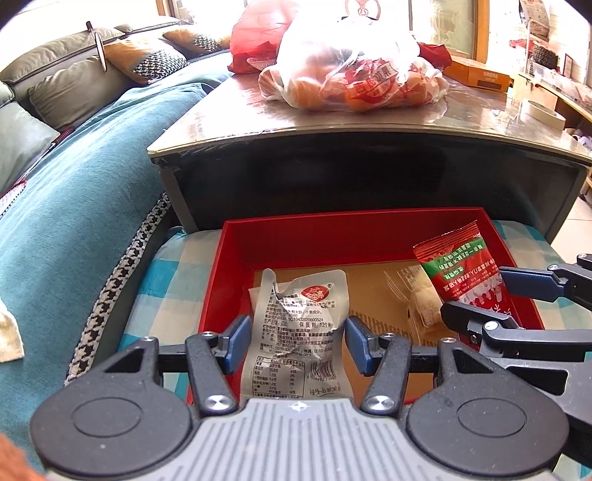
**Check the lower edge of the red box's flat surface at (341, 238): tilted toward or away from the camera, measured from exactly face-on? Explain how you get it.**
Normal (right, down, forward): [-0.02, 0.63, -0.78]
Result: away

